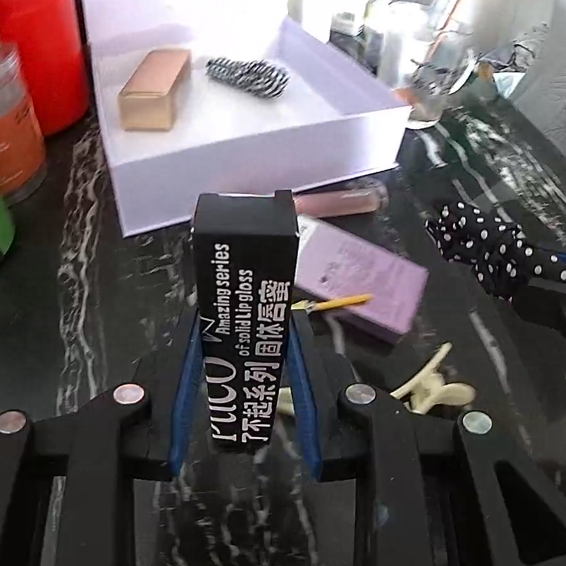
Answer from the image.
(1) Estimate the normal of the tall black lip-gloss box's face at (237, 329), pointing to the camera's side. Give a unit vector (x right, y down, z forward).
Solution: x=0.03, y=0.67, z=-0.74
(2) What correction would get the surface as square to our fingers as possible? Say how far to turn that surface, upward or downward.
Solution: turn it upward by 17°
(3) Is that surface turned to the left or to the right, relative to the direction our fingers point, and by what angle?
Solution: to the left by 4°
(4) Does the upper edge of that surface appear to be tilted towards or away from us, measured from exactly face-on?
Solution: towards us
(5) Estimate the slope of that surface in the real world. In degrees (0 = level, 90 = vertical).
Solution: 75°
